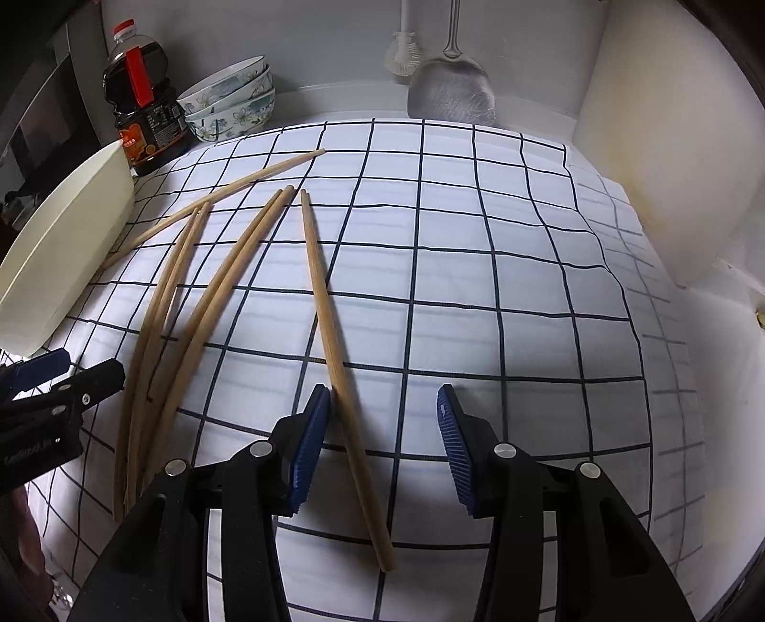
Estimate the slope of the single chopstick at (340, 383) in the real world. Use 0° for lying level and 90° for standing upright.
0 degrees
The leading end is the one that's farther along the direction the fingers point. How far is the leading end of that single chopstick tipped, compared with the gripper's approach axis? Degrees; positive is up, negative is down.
45
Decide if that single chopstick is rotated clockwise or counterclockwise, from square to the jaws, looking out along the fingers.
counterclockwise
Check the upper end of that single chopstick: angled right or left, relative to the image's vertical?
left
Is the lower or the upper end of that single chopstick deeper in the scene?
the upper end
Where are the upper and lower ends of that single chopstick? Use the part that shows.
(306, 188) and (391, 571)
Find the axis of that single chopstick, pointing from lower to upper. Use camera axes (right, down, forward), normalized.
(-0.26, -0.81, 0.53)
